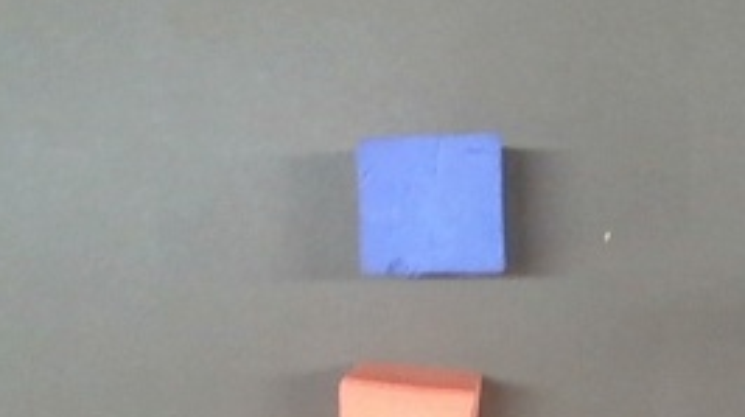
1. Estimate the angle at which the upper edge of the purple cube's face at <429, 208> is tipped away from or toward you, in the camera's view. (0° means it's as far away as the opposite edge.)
1° toward
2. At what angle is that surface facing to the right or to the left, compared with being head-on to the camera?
4° left
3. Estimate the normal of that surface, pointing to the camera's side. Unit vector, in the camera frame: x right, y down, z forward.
x=-0.11, y=0.03, z=-0.99
